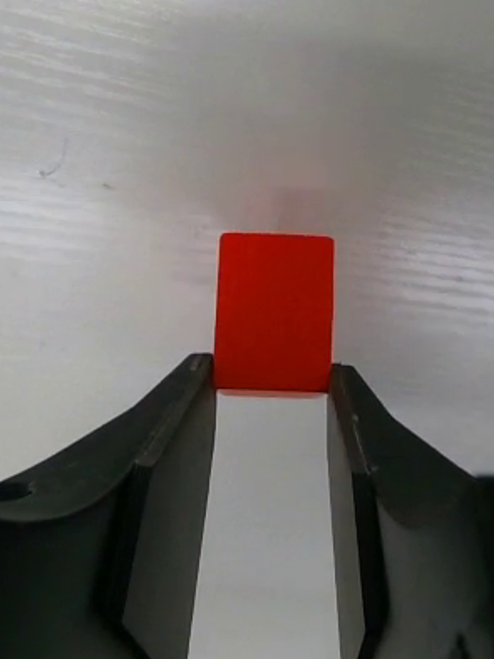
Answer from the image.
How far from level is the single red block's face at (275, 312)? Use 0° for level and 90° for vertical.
35°
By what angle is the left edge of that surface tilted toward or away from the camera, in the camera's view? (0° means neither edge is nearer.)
Away by 2°
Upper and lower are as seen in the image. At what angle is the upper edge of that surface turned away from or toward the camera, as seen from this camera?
Away by 1°
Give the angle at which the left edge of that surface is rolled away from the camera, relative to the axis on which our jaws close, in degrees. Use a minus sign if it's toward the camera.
-1
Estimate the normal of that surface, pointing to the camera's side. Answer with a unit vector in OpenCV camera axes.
x=-0.07, y=0.00, z=-1.00
